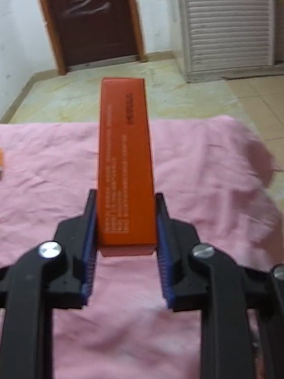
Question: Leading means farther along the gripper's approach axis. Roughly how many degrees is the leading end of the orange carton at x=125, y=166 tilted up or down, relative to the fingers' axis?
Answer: up by 40°

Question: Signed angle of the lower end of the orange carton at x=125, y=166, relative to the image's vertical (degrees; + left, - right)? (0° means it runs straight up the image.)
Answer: -1

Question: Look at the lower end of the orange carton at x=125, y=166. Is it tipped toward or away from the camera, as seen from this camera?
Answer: toward

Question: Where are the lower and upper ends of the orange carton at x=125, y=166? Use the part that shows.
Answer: x=127, y=255 and x=123, y=77

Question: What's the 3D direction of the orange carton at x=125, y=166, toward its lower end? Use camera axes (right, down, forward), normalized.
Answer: [0.05, 0.92, -0.40]

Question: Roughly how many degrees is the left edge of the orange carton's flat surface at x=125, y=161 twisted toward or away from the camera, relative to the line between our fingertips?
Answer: 0°

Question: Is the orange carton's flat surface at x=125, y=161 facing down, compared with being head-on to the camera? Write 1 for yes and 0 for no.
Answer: 0

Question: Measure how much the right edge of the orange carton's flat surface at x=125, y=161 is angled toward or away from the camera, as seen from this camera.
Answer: away by 1°

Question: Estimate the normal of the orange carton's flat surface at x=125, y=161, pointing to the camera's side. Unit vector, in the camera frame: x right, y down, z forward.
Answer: [0.07, -0.40, -0.92]

